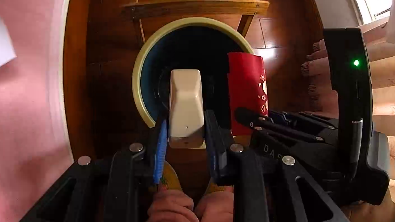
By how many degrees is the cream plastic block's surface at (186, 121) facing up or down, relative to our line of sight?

down by 3 degrees

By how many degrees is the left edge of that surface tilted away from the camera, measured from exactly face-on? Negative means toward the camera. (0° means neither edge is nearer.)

-1

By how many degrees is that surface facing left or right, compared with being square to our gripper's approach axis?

left by 1 degree

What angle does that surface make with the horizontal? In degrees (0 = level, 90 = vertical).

8 degrees

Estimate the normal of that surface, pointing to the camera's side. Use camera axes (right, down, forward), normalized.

(0.09, -0.01, -1.00)

